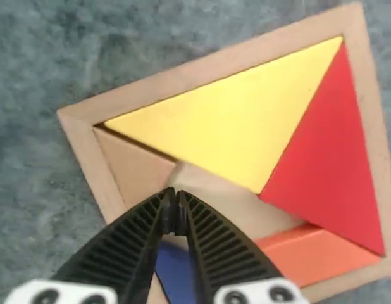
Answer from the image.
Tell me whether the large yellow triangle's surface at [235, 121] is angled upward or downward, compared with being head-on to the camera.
Down

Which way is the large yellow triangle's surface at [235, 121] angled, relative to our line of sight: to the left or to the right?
Right

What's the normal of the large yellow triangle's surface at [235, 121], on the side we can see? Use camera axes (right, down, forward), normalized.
x=0.08, y=0.25, z=-0.96

